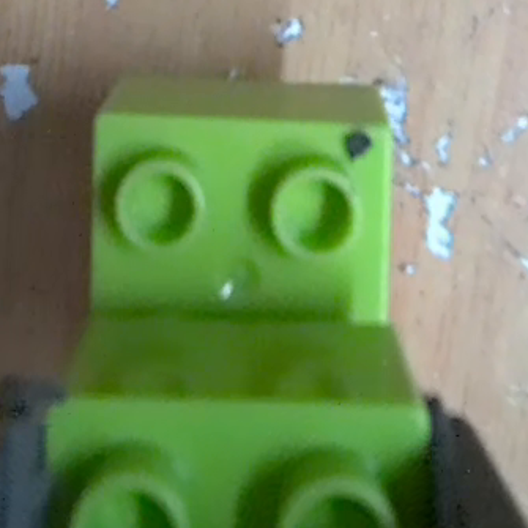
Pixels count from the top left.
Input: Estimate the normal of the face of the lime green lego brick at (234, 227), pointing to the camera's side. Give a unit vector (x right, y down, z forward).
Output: (0.05, 0.26, -0.96)
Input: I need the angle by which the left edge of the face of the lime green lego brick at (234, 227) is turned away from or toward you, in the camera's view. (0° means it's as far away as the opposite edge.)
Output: 1° toward.
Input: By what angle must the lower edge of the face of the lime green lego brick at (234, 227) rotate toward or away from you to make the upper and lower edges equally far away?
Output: Turn it 13° toward me.
